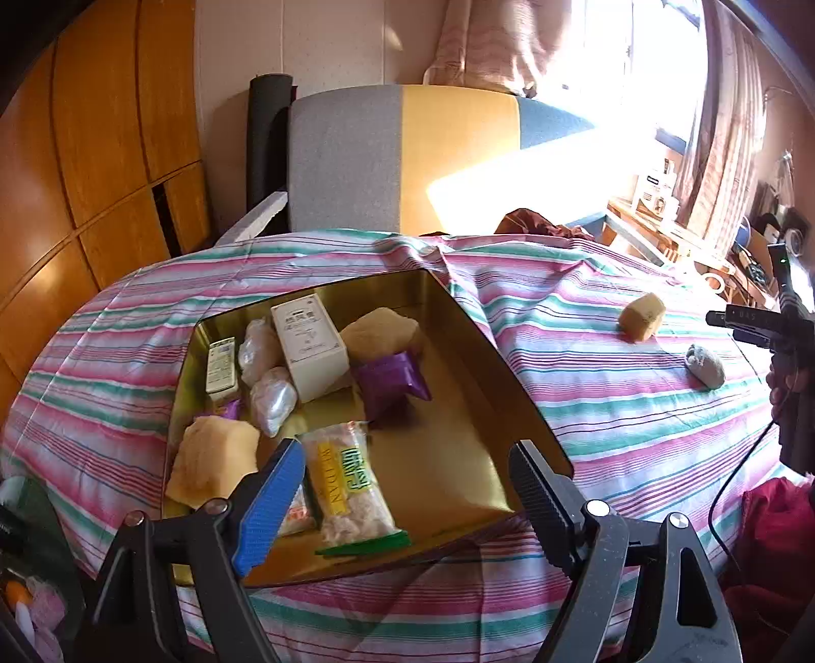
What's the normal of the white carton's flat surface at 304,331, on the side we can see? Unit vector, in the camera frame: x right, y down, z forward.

x=0.03, y=-0.76, z=-0.65

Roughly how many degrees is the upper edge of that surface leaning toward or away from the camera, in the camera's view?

Away from the camera by 50 deg

